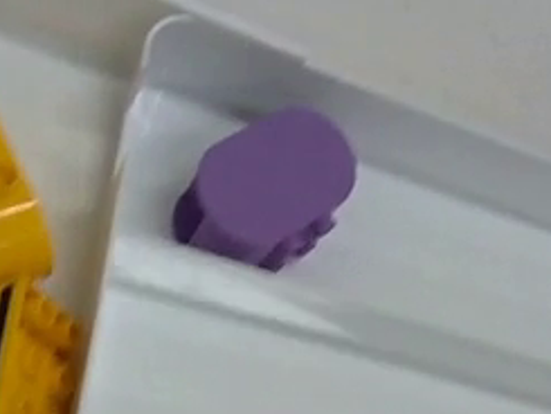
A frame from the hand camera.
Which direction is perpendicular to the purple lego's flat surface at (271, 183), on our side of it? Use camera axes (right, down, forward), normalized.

(0.36, -0.40, -0.84)

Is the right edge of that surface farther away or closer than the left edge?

Farther away.

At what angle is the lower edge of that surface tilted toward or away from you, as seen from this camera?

27° toward.

